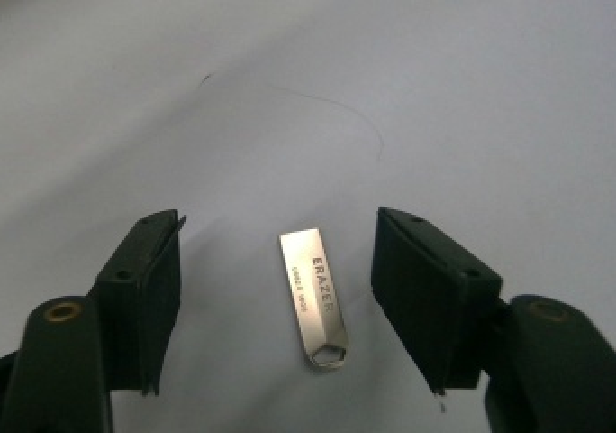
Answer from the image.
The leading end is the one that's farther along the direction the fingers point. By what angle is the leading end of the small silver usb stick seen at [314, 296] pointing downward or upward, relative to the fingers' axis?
up by 53 deg
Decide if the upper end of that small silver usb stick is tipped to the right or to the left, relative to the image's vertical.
left
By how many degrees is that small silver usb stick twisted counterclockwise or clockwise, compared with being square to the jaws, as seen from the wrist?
CCW by 13 deg
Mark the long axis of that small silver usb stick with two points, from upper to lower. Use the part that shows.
[298, 230] and [332, 368]
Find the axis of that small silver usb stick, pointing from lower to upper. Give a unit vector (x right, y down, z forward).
x=-0.23, y=-0.93, z=0.30
